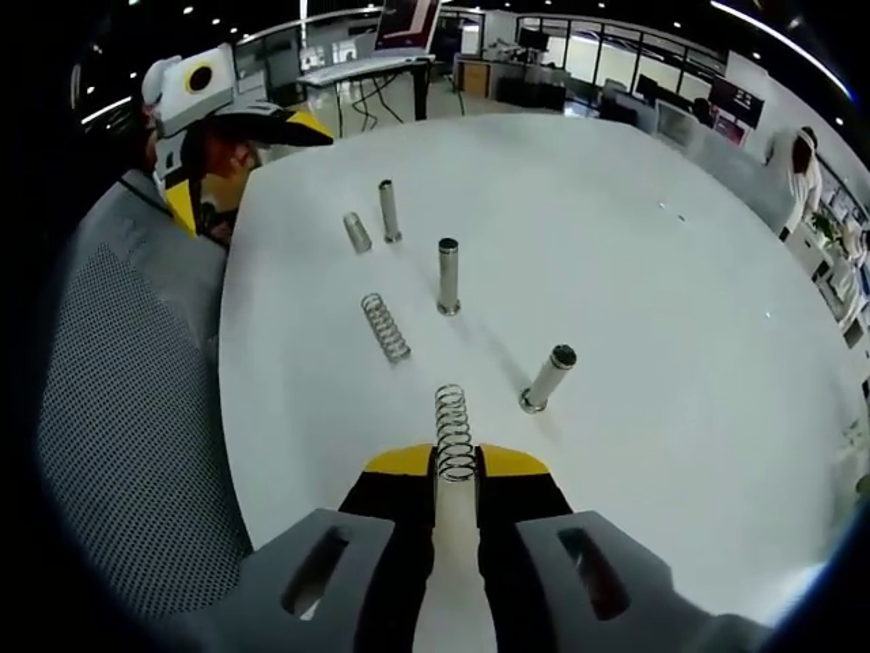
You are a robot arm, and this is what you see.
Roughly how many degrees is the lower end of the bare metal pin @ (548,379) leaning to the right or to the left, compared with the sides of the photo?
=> Left by 34°
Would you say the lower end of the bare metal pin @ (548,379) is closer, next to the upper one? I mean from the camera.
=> No
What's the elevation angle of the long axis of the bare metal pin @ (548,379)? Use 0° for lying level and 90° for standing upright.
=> 86°
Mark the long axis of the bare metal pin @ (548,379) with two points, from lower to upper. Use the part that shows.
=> (525,411) and (569,346)
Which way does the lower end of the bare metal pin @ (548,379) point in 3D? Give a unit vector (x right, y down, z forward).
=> [-0.01, 0.62, 0.78]
